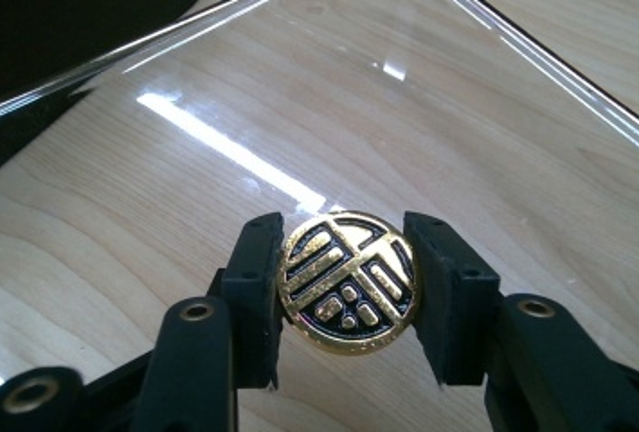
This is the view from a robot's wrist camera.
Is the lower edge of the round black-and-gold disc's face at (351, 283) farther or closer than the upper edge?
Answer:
closer
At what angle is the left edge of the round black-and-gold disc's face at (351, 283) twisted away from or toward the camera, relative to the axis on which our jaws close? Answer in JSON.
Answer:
{"direction": "away", "degrees": 2}
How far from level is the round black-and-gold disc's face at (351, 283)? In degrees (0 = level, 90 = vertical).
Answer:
3 deg
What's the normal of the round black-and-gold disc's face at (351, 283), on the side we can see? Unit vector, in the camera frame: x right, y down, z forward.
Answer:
(0.00, -0.41, -0.91)
